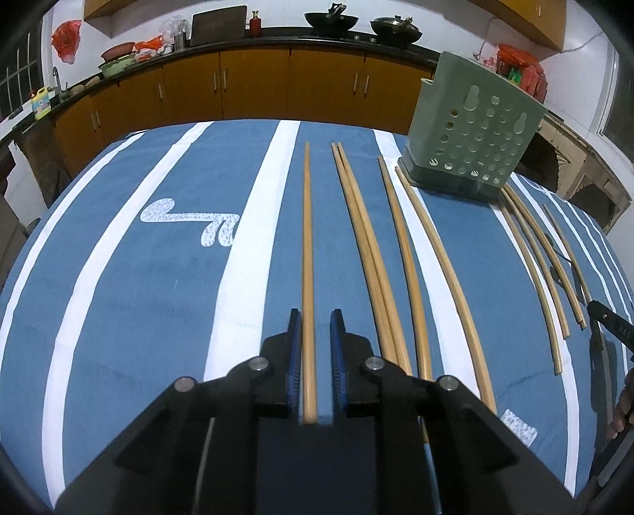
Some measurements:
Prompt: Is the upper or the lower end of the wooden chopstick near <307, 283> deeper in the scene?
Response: The upper end.

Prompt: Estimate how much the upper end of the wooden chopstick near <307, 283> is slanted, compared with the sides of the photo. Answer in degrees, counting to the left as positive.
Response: 1

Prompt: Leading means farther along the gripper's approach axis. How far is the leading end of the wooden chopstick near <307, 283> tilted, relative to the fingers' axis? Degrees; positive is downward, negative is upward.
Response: -36

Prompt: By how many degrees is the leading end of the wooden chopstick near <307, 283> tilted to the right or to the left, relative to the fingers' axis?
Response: To the left by 2 degrees.

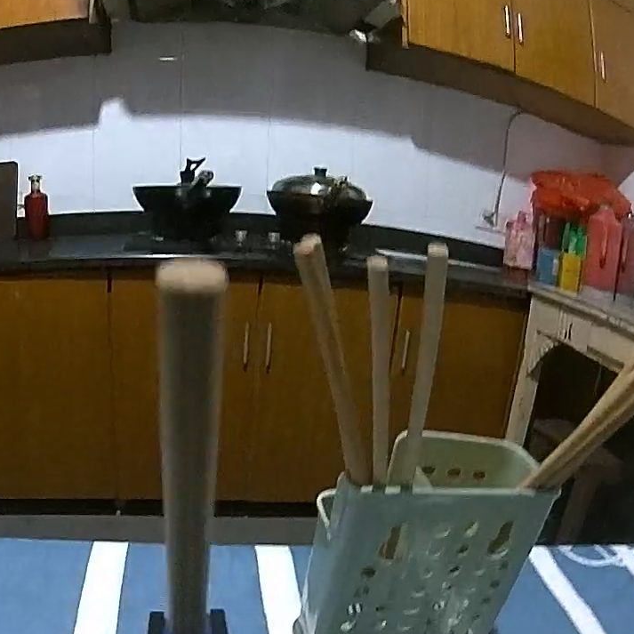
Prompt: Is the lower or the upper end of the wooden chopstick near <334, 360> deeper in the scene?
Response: The lower end.

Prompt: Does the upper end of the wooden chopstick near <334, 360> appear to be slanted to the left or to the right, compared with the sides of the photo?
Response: To the left.

